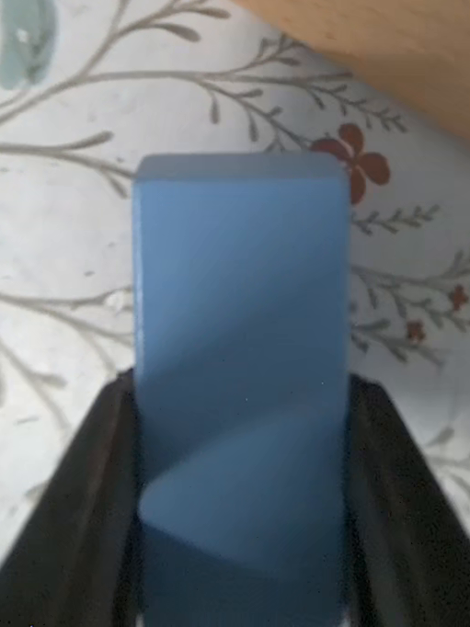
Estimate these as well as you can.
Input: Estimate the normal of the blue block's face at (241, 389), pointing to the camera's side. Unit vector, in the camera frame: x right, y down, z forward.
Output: (0.01, 0.36, -0.93)
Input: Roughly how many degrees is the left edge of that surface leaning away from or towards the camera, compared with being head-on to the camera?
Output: 1 degree towards the camera.
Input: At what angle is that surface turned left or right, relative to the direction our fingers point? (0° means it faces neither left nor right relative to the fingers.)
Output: 3 degrees right.
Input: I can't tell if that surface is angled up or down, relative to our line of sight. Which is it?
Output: Down.
